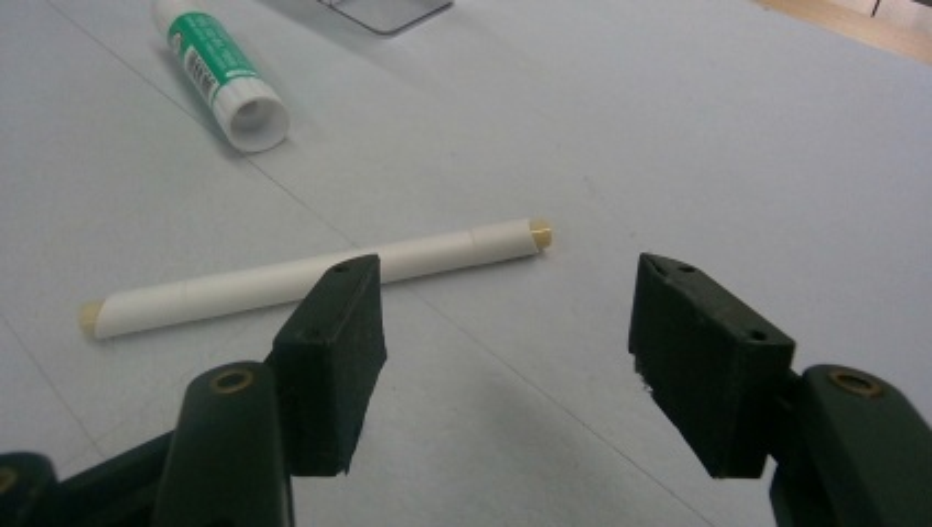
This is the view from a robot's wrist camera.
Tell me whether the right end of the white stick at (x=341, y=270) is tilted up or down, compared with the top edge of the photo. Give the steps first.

Ends: right (x=550, y=230); left (x=79, y=319)
Result: up

